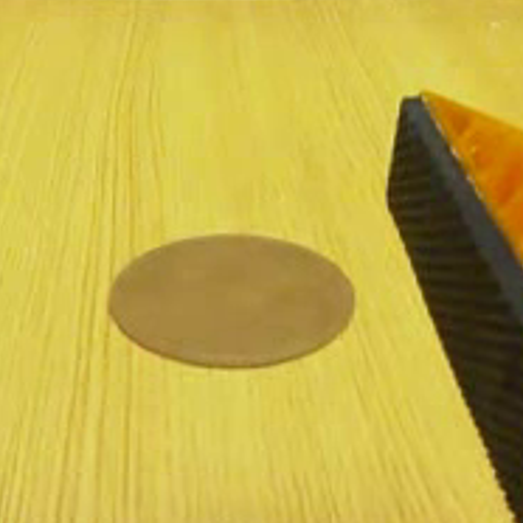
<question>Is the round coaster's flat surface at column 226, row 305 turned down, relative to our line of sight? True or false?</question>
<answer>false</answer>
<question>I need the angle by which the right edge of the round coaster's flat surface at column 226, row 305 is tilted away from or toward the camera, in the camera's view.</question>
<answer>away from the camera by 2°</answer>
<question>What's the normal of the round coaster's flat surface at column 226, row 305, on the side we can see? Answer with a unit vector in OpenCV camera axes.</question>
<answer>x=0.04, y=-0.76, z=-0.65</answer>
